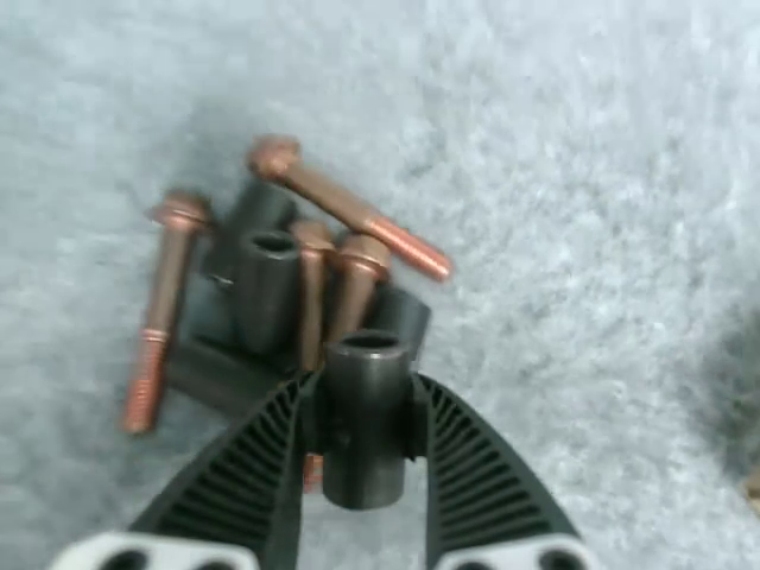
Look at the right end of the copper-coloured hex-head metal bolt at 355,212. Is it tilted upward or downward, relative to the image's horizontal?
downward
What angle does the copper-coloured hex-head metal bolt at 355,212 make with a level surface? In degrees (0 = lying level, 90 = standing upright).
5°
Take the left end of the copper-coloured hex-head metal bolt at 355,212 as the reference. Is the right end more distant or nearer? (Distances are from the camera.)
nearer
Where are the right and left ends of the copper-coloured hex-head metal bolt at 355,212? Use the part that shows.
449,273 and 253,146
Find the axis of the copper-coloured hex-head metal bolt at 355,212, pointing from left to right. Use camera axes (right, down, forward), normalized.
[0.83, 0.55, -0.14]
